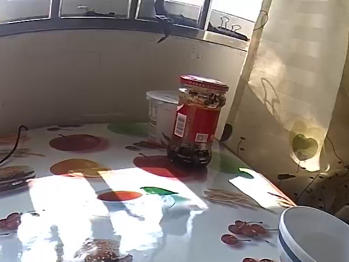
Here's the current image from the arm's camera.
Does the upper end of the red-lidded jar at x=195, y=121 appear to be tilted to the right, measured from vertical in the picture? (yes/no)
yes
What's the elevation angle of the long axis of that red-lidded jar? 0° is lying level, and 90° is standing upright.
88°
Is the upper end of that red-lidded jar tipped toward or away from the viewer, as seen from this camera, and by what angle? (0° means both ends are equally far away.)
toward the viewer by 12°
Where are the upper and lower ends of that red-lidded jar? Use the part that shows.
x=205, y=77 and x=186, y=166
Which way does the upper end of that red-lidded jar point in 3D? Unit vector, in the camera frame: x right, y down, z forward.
(0.16, -0.95, -0.25)
